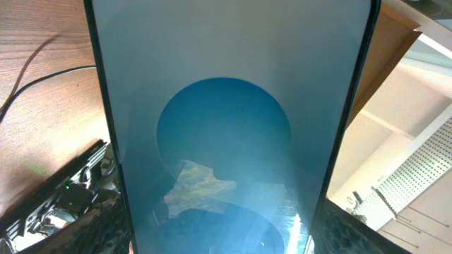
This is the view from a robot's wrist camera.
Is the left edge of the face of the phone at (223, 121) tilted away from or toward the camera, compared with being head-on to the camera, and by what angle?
away from the camera by 2 deg
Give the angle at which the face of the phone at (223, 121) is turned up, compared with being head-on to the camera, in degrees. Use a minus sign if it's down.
-21
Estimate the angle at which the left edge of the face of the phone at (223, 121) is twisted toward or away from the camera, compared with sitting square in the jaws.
away from the camera by 1 deg
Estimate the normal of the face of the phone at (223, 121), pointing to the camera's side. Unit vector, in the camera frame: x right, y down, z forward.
x=-0.02, y=0.38, z=-0.92
